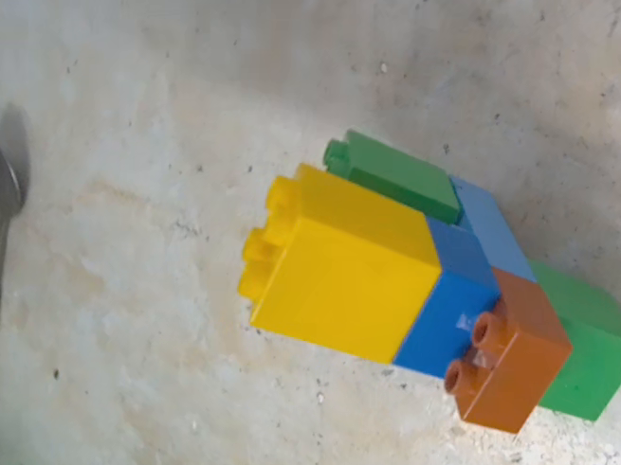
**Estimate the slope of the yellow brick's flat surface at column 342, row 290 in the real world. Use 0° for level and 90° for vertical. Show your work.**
Normal (right, down, forward): [-0.08, 0.48, -0.87]
Up: [-0.72, 0.05, -0.69]
Result: 46°

